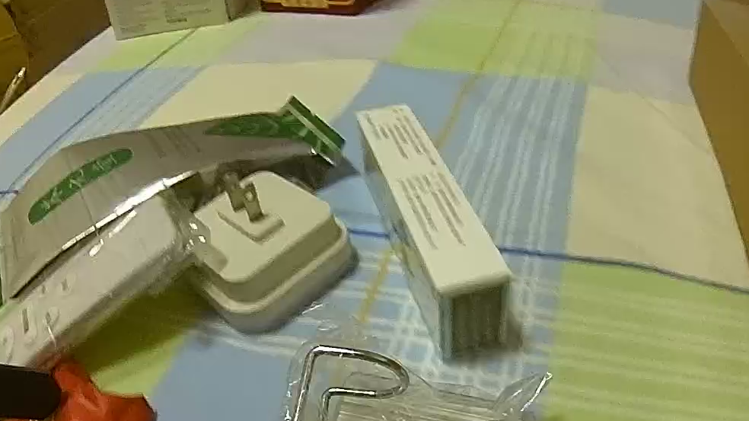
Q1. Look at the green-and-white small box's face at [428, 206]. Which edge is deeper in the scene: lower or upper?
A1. upper

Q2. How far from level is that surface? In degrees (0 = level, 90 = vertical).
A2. 0°

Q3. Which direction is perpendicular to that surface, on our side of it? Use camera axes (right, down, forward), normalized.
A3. [-0.09, -0.78, -0.63]

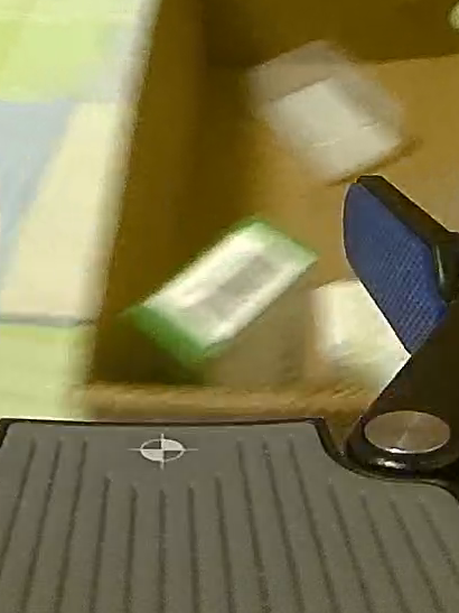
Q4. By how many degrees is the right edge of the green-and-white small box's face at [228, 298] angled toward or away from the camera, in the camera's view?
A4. toward by 3°

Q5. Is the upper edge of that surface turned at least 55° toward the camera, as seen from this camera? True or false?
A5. false

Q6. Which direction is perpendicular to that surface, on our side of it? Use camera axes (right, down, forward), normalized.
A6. [-0.03, -0.59, -0.81]

